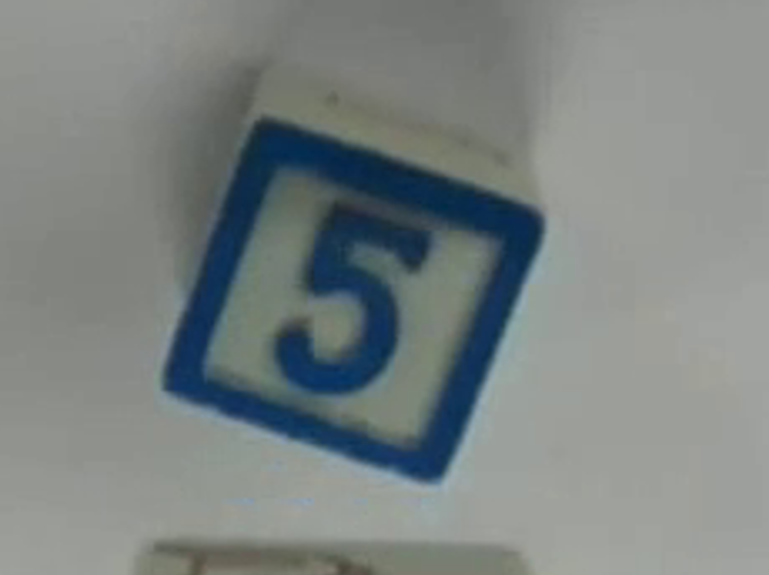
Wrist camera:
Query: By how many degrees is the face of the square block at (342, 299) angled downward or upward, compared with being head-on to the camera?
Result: Down by 15 degrees.
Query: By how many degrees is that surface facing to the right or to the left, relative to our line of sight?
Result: Left by 6 degrees.
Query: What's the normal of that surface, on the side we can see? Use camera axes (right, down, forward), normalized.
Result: x=-0.08, y=0.25, z=-0.96
